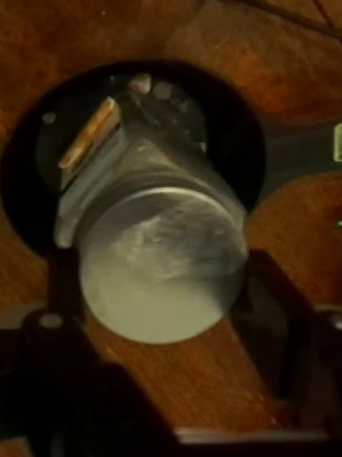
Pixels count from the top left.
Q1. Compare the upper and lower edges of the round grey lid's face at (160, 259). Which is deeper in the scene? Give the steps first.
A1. Normal (right, down, forward): [0.10, 0.27, -0.96]
Result: Lower

